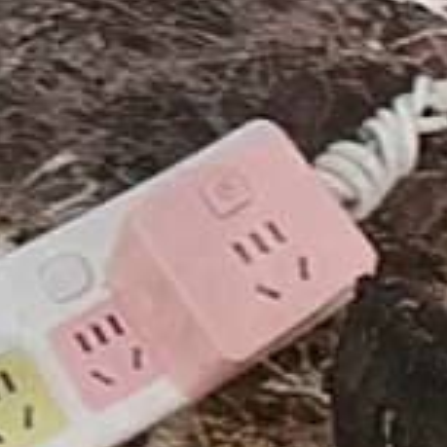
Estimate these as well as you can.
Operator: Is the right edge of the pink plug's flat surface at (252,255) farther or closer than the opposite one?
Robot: Farther
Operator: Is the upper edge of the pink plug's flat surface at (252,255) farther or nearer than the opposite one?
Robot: Farther
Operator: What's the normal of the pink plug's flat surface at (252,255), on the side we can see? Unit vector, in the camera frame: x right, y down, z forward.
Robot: [0.23, -0.34, -0.91]
